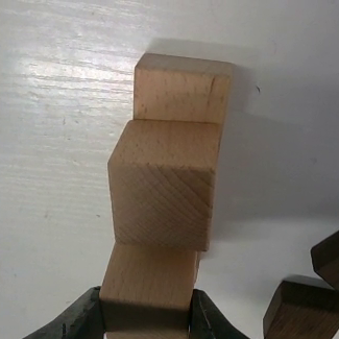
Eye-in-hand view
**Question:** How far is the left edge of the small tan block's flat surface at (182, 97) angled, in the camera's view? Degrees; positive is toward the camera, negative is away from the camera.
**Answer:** -6

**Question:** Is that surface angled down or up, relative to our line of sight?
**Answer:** down

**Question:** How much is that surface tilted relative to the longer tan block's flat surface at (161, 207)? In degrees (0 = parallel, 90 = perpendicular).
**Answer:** 3°

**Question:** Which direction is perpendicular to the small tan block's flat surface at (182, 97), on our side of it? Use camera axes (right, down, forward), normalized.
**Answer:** [-0.13, 0.41, -0.90]

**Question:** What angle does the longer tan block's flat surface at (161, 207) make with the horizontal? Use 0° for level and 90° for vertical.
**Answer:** 2°

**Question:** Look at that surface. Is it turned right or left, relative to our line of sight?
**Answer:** left

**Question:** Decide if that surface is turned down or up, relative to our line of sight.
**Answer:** down

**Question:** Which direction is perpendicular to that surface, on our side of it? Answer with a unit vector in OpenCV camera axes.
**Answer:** [-0.13, 0.46, -0.88]

